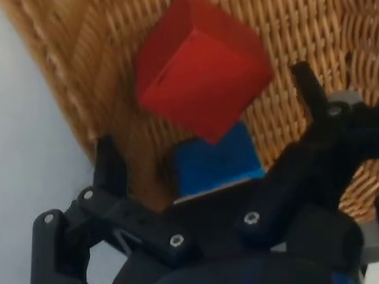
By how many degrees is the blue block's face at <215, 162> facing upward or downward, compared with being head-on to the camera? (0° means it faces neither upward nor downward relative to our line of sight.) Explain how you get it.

Normal (right, down, forward): [-0.37, -0.72, -0.59]
Result: 47° upward

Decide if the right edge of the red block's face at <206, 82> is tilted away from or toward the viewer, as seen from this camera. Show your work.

Normal (right, down, forward): [0.11, 0.61, -0.78]
Result: away from the viewer

